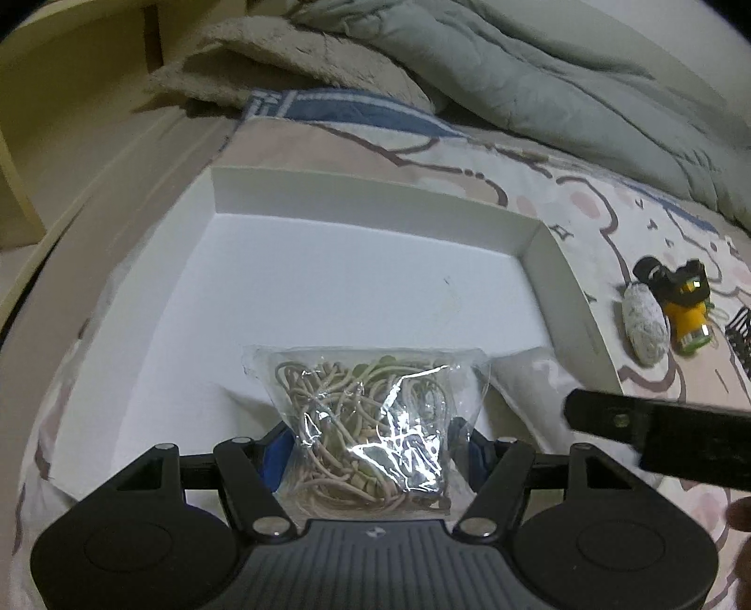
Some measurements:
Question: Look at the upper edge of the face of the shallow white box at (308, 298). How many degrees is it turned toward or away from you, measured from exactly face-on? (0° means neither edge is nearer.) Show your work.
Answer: Normal (right, down, forward): (0.17, -0.65, -0.74)
Result: 41 degrees away from me

